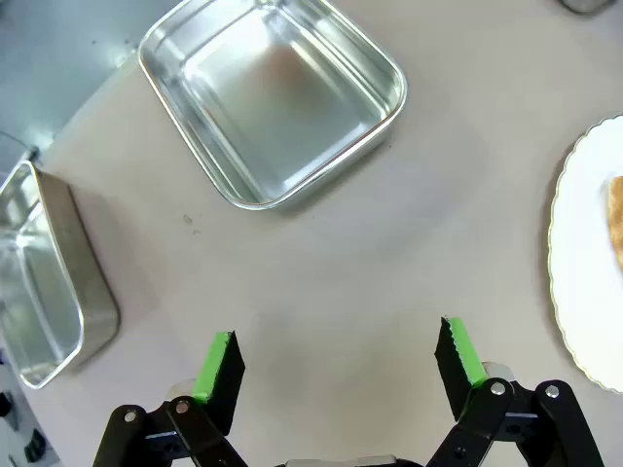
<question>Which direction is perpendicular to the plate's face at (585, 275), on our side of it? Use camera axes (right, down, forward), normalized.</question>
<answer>x=-0.14, y=-0.11, z=-0.98</answer>
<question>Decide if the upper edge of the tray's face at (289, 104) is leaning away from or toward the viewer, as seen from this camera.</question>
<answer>Away.</answer>
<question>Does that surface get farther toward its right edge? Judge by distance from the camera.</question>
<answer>No.</answer>
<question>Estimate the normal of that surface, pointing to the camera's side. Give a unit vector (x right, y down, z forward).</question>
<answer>x=-0.18, y=-0.08, z=-0.98</answer>
